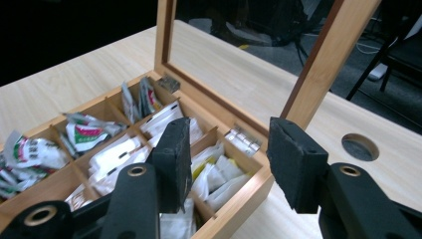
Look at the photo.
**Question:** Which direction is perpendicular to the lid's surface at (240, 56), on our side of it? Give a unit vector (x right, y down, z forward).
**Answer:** [-0.70, 0.28, -0.66]

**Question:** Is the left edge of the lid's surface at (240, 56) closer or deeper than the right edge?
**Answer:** Deeper

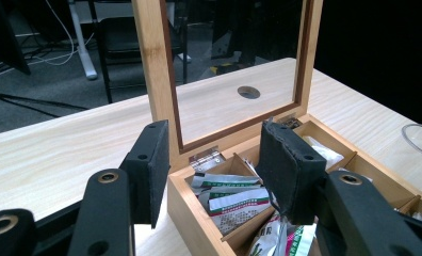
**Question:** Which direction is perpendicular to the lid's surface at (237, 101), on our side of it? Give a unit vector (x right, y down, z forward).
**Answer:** [0.58, 0.31, -0.76]

